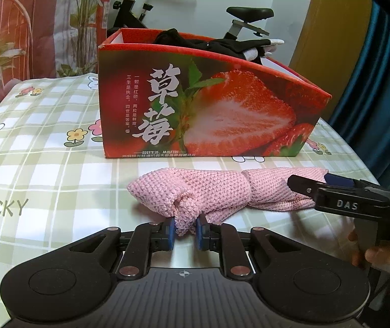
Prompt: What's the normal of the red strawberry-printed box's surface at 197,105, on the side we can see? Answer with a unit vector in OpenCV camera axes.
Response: (0.25, 0.70, -0.67)

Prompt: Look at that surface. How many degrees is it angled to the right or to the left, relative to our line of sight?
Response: 17° to the right

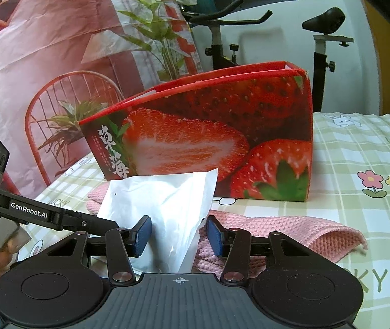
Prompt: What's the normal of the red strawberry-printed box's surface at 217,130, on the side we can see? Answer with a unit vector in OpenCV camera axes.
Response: (-0.39, 0.54, -0.74)

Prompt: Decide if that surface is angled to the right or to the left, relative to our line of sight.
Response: to the left

